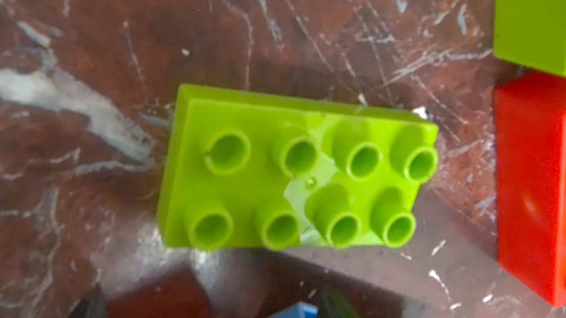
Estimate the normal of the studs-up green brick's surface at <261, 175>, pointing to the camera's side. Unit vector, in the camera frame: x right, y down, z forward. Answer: (0.47, 0.39, -0.79)
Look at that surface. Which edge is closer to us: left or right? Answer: Left
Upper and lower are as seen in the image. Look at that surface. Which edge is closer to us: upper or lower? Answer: Upper
